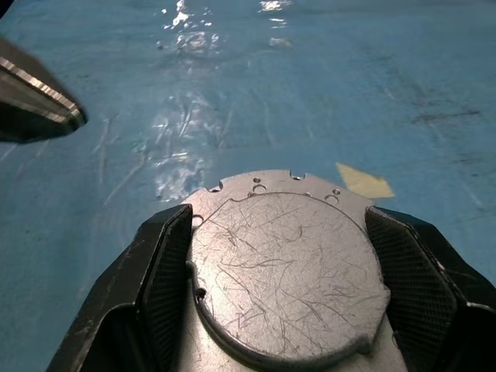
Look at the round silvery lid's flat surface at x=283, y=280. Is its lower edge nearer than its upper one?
yes
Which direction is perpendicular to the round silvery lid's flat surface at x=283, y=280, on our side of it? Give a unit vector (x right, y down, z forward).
(-0.03, -0.75, -0.66)
